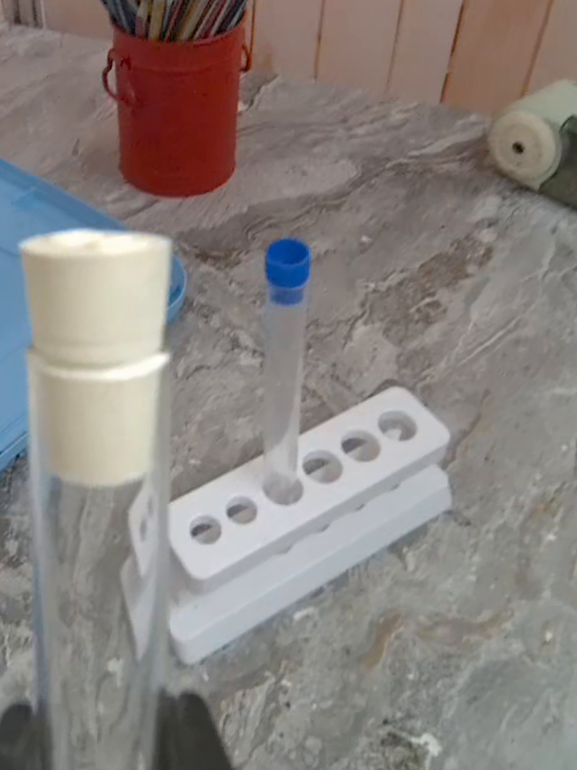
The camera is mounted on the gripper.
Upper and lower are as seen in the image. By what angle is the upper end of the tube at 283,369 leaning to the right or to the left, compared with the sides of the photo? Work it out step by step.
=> Ends: upper 288,238; lower 278,503
Result: 2° right.
